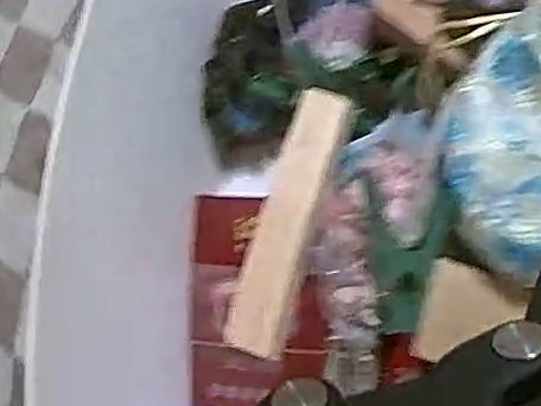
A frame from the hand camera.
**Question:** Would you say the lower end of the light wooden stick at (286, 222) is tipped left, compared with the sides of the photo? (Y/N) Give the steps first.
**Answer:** Ends: lower (250, 354); upper (331, 91)
Result: Y

